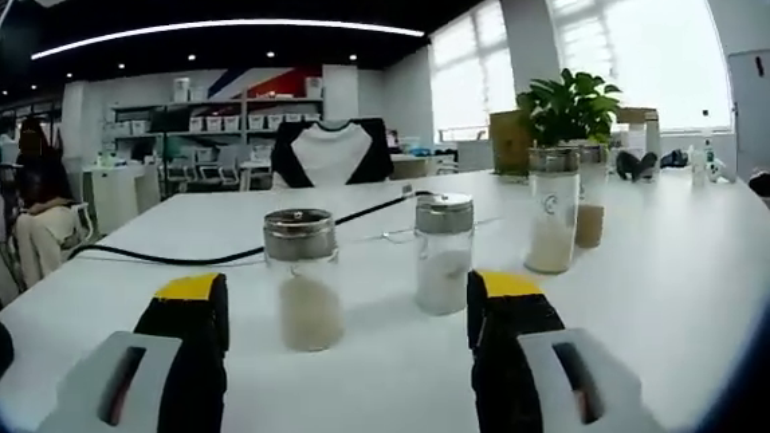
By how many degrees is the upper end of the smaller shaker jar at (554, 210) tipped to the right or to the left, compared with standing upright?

3° left

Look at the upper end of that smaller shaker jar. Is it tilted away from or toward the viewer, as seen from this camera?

toward

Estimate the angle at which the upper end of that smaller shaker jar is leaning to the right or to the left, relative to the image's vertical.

3° right

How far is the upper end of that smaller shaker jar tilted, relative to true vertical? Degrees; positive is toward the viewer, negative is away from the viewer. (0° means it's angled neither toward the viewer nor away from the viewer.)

0

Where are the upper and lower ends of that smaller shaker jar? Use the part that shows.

(554, 147) and (548, 272)

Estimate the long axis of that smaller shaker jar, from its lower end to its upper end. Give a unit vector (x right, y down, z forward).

x=-0.05, y=-0.97, z=-0.22

